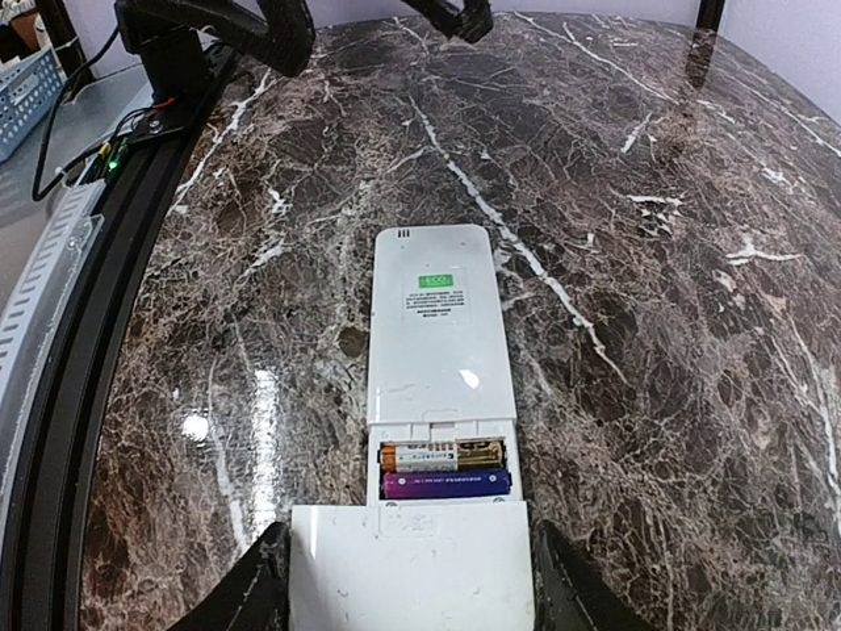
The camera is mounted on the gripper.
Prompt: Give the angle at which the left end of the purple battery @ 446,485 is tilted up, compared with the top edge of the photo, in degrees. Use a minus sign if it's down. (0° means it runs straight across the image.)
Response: -3

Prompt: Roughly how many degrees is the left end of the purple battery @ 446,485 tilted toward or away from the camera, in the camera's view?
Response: 2° toward

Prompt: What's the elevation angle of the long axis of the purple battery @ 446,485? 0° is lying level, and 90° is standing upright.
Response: 0°

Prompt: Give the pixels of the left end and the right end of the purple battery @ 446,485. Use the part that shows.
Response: 383,487 and 510,480

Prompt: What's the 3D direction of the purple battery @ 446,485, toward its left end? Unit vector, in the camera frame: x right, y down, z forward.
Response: x=-1.00, y=0.05, z=0.00

